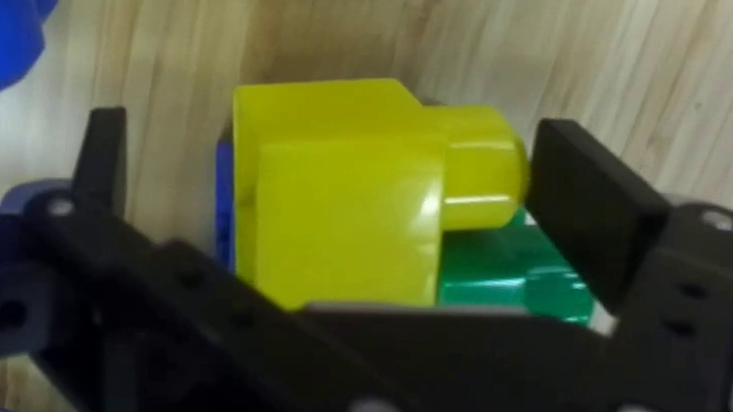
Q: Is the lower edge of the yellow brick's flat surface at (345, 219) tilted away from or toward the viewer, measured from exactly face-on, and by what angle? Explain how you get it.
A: Normal (right, down, forward): x=0.28, y=0.37, z=-0.89
Result: 23° away
